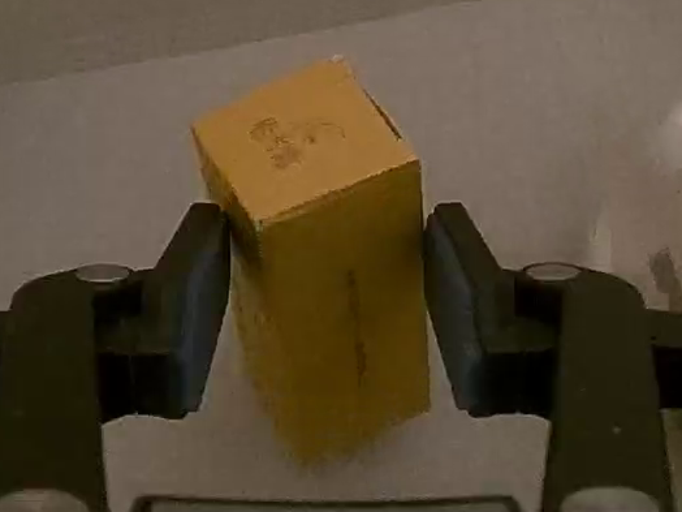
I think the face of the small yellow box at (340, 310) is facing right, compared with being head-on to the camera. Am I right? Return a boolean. true
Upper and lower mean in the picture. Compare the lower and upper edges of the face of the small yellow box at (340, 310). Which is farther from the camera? lower
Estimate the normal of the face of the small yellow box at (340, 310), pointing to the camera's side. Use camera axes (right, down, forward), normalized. [0.37, 0.67, -0.64]
